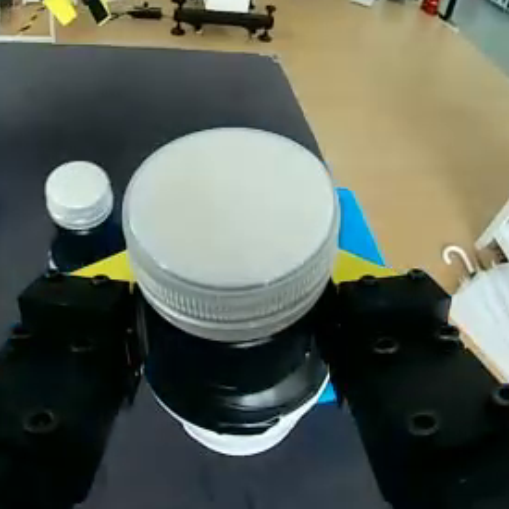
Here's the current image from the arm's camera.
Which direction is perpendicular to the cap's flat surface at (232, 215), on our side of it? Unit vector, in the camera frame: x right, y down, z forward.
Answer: [0.02, -0.43, -0.90]
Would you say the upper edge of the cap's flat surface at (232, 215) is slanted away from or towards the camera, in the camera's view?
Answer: Away
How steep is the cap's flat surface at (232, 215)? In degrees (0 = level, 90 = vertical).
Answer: 12°
